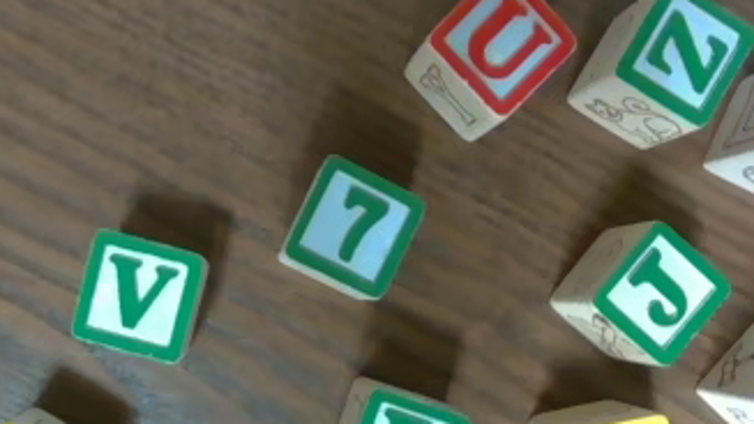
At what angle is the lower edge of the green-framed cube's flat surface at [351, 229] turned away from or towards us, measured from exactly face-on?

Towards by 5 degrees

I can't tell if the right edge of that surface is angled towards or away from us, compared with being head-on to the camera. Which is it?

Away

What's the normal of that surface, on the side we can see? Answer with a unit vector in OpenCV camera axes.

[0.19, -0.11, -0.98]

